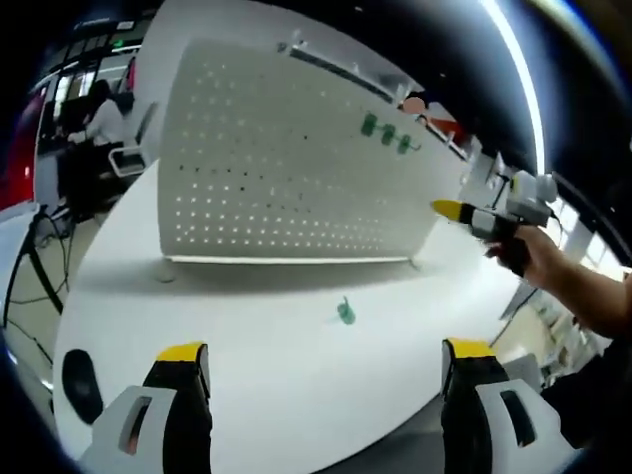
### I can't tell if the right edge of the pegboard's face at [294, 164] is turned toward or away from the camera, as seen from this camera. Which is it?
Away.

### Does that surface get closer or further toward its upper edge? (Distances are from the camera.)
Closer.

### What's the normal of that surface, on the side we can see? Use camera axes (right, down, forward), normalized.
[0.38, 0.58, -0.72]

